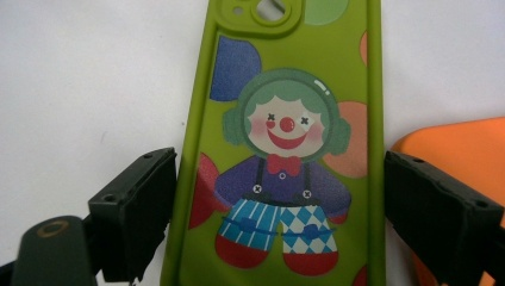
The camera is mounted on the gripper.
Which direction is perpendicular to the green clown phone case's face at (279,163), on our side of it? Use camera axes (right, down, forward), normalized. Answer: x=-0.03, y=-0.25, z=-0.97
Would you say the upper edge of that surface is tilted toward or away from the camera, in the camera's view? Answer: Away.
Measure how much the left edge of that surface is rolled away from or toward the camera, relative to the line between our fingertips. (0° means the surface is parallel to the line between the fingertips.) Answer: Away by 2 degrees.
